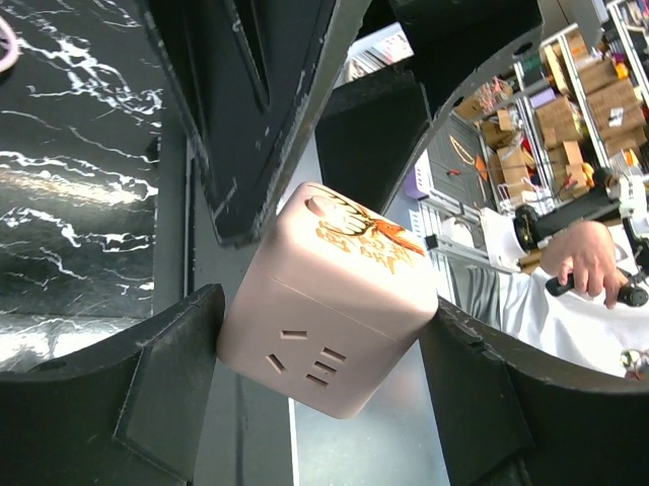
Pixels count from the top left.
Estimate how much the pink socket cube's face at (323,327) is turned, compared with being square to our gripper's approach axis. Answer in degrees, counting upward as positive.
23

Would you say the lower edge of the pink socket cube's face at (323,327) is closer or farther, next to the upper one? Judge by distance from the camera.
Farther.

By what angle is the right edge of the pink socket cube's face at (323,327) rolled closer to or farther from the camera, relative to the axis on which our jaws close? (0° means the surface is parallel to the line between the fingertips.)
6 degrees closer.

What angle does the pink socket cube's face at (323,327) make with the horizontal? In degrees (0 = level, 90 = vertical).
67 degrees.

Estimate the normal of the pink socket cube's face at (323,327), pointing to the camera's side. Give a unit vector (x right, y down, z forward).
[-0.11, 0.43, -0.90]

